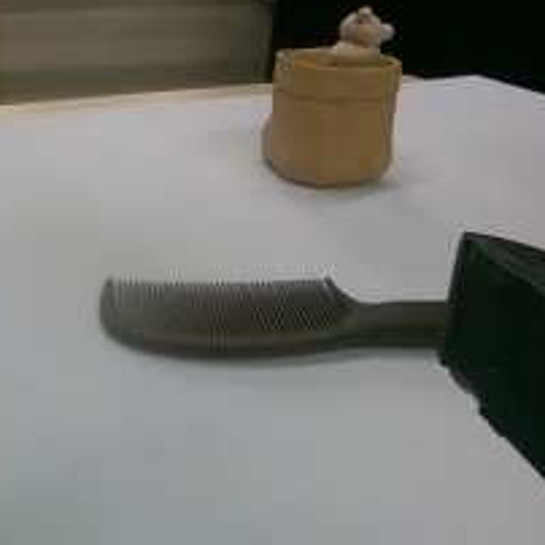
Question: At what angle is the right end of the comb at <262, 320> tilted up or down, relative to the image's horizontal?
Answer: down by 2°

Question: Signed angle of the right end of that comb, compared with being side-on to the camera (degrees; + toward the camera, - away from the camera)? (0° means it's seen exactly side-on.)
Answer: -8

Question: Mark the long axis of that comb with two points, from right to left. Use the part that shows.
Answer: <447, 328> and <101, 313>

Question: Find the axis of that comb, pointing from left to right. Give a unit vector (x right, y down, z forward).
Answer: x=0.99, y=0.02, z=0.15

